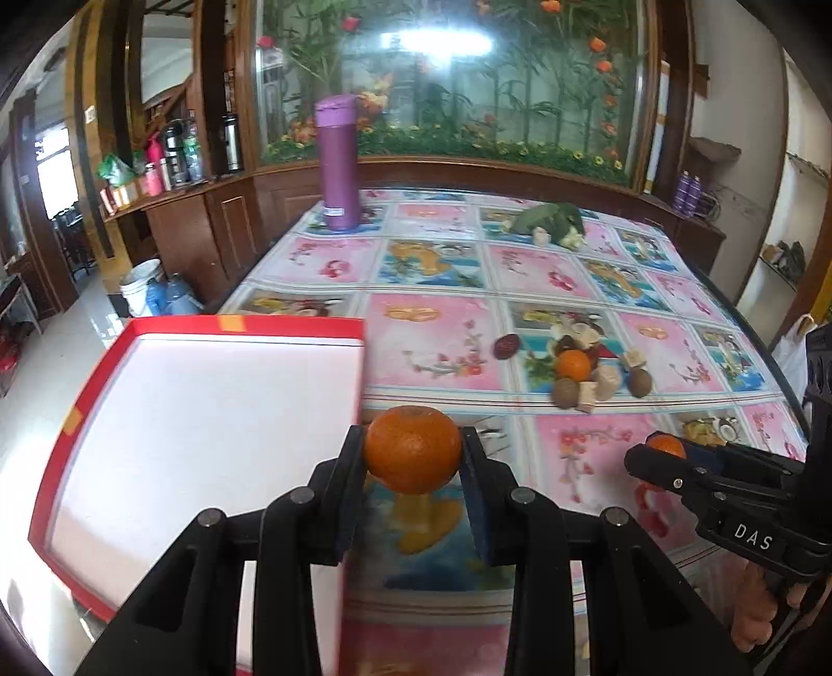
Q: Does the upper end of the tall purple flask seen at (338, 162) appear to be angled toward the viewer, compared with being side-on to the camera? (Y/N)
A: Y
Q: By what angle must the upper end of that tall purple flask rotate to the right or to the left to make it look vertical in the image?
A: Turn it to the right by 4 deg.
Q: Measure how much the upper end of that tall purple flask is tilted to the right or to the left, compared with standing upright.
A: 0 deg.
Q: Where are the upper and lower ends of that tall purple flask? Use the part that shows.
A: (335, 95) and (343, 230)
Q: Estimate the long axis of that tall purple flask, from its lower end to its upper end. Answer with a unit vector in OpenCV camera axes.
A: [0.02, -0.76, -0.65]
